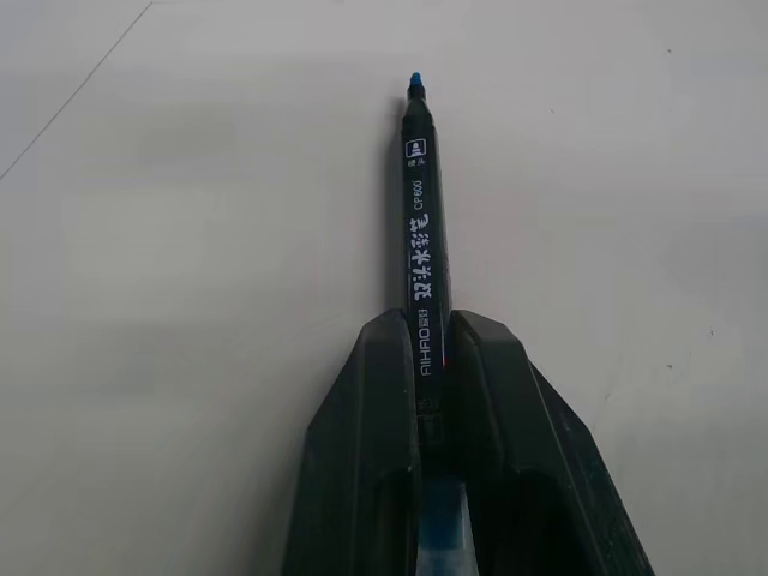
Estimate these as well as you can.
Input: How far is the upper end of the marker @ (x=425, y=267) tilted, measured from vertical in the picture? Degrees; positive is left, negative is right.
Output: 3
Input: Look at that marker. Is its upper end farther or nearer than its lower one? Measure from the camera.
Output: Farther.
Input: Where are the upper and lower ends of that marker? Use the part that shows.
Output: (x=416, y=72) and (x=433, y=456)
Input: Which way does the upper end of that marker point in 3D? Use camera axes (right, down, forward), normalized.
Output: [-0.01, -0.92, 0.39]
